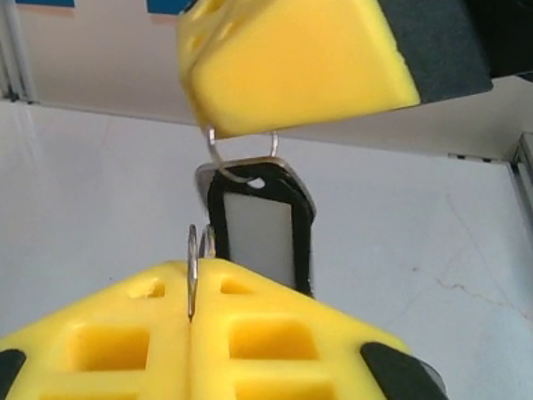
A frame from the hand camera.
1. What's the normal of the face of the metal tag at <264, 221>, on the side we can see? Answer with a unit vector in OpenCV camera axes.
x=-0.15, y=0.47, z=-0.87
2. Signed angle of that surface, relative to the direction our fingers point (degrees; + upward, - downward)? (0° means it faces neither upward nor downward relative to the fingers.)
8
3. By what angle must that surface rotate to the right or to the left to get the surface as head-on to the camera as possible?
Turn it to the right by 10°.
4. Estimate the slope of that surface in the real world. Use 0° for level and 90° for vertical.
76°.
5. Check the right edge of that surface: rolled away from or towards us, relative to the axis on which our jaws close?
Towards us.
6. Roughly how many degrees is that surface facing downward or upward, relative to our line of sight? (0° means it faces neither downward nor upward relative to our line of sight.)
Downward by 31°.
